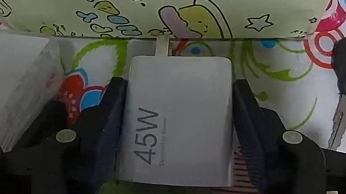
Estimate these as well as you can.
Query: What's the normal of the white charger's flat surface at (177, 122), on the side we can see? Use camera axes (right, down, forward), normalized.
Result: (-0.05, -0.26, -0.96)
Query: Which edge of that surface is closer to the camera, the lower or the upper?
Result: lower
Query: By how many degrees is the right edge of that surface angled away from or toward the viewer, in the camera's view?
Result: 2° toward
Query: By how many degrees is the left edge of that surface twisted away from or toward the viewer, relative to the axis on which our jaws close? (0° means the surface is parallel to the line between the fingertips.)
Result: 2° away
